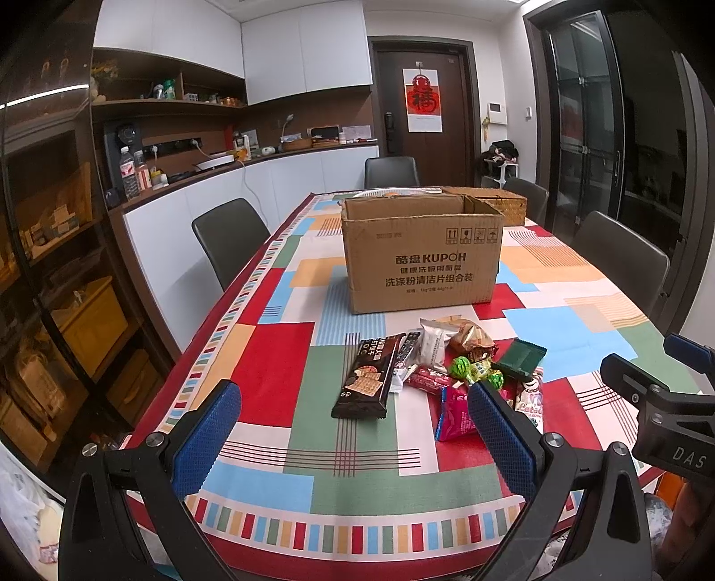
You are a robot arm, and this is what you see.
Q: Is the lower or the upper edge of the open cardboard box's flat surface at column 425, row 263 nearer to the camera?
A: Upper
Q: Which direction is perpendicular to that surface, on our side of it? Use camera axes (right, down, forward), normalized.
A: x=0.02, y=0.52, z=-0.85
